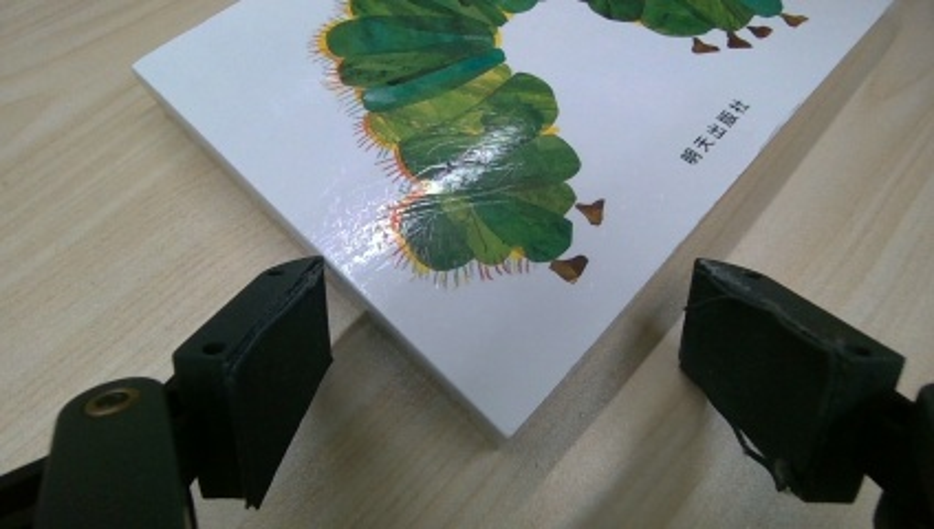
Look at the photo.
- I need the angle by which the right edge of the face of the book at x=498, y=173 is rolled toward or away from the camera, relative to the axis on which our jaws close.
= away from the camera by 2°
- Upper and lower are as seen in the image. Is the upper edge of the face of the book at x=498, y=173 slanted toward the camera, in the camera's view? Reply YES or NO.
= NO
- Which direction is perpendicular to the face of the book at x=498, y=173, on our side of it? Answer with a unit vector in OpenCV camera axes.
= [0.03, -0.42, -0.91]
